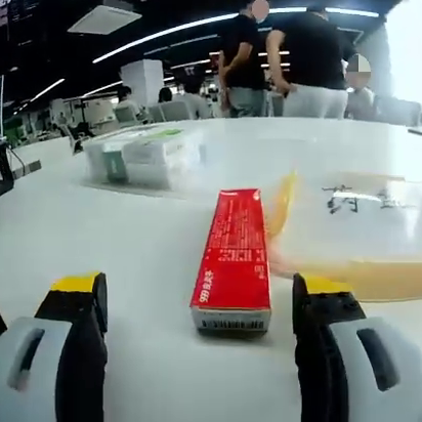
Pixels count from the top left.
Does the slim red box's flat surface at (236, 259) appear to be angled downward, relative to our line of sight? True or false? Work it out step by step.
Normal (right, down, forward): (-0.06, -0.86, -0.50)
Result: False
